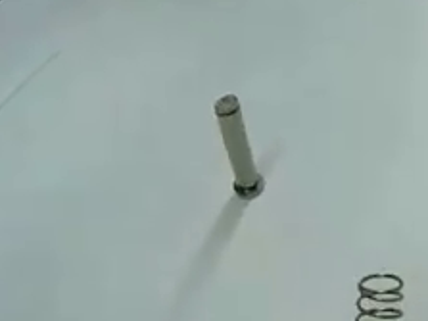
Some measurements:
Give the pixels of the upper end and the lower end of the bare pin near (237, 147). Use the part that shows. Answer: (223, 95) and (252, 198)
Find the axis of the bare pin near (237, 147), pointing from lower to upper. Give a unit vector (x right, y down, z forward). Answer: x=-0.26, y=-0.68, z=-0.69
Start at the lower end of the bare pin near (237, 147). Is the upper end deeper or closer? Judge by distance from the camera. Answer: closer
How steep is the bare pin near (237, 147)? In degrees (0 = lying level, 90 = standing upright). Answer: 88°
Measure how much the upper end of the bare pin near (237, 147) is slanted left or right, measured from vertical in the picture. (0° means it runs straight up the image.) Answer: 16° left
